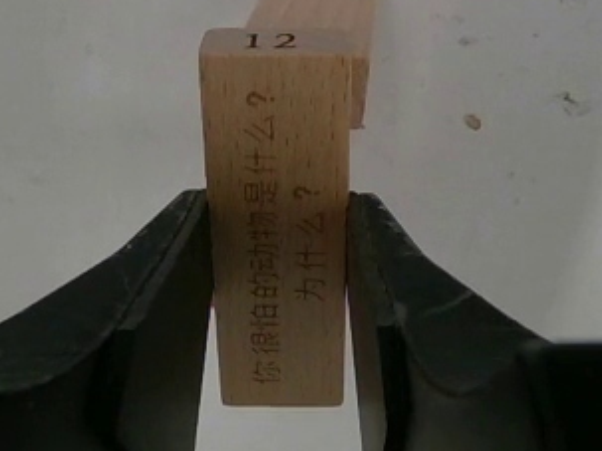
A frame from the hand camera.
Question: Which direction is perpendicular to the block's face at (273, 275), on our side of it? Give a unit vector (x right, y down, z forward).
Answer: x=0.02, y=0.51, z=-0.86

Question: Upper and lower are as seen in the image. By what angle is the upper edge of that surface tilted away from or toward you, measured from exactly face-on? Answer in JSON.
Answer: {"direction": "toward", "degrees": 34}

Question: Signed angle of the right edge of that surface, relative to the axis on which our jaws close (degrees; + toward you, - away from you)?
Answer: -2

